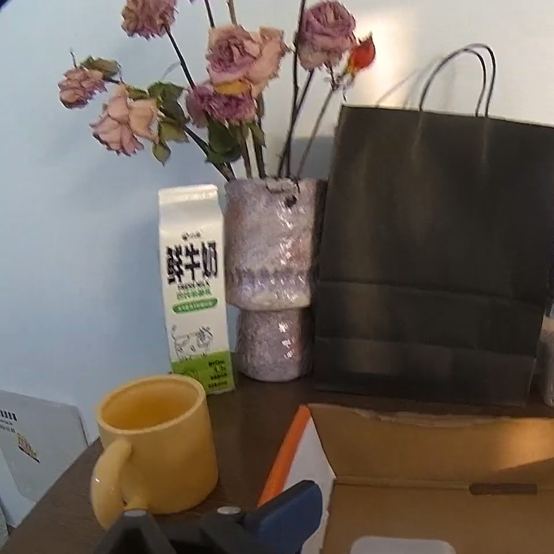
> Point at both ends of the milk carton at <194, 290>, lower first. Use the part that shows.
<206, 394> and <193, 185>
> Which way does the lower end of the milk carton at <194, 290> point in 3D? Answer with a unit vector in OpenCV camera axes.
x=0.04, y=0.99, z=0.16
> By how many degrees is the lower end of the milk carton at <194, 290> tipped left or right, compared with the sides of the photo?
right by 4 degrees
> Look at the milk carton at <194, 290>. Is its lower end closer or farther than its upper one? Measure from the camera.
farther
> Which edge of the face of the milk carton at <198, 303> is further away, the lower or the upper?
lower
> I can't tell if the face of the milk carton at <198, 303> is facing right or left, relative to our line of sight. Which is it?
right
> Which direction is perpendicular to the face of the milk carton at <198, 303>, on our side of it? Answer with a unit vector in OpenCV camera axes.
x=0.32, y=0.16, z=-0.93
